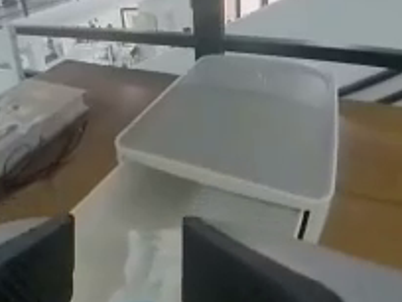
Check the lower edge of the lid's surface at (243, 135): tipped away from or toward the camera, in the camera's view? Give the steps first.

Normal (right, down, forward): x=0.02, y=-0.75, z=-0.66
Result: Toward.

